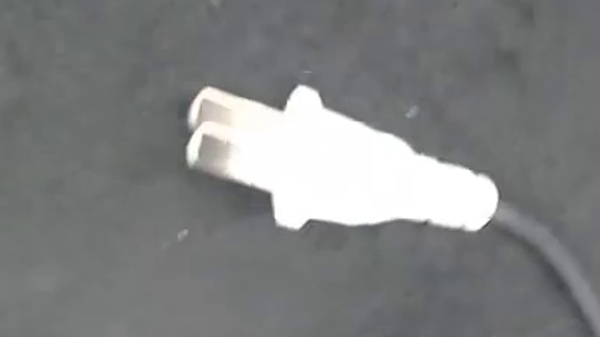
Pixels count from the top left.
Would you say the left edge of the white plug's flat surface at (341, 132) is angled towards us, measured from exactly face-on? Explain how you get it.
Normal (right, down, forward): (0.11, 0.29, -0.95)
Result: yep
